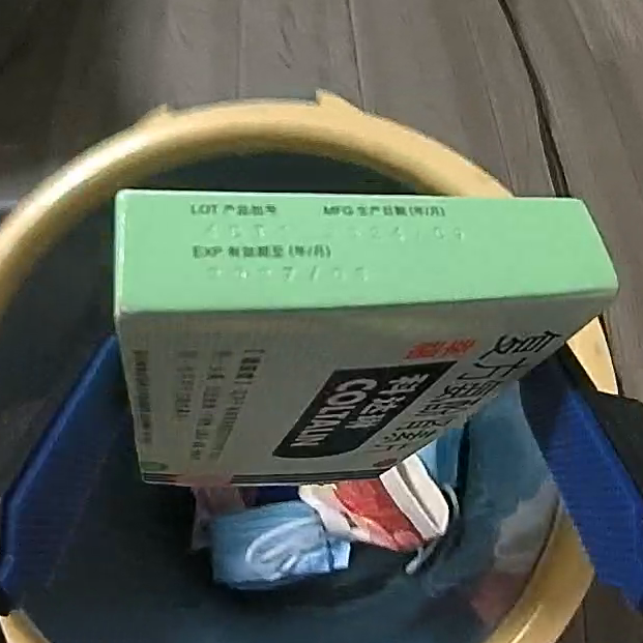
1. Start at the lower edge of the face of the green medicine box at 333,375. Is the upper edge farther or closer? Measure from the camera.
closer
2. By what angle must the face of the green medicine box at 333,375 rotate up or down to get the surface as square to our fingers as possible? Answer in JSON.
{"turn": "up", "degrees": 36}
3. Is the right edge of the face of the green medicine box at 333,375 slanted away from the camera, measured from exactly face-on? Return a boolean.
true
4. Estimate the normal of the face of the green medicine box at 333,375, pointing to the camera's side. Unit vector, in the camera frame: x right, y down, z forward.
(0.14, 0.88, -0.45)
